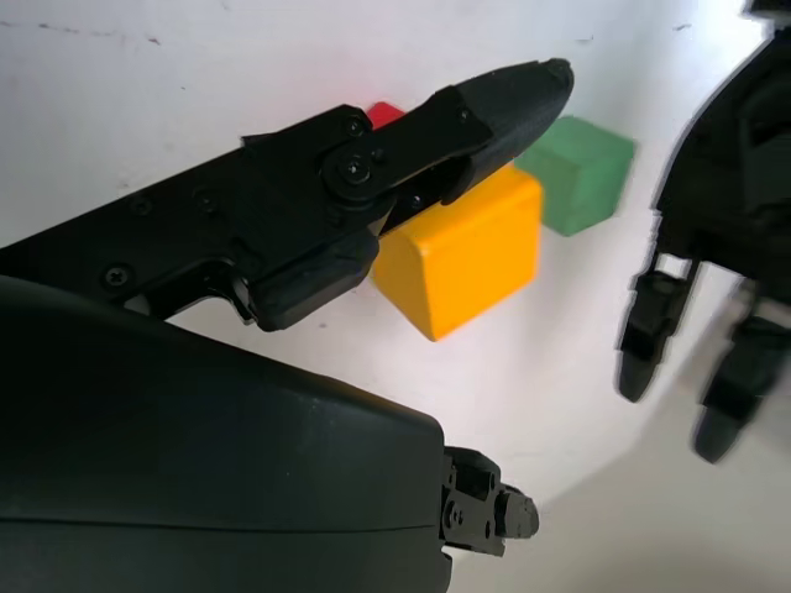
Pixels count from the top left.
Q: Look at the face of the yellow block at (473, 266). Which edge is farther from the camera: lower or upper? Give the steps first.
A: Normal (right, down, forward): (0.50, 0.57, -0.66)
Result: Lower.
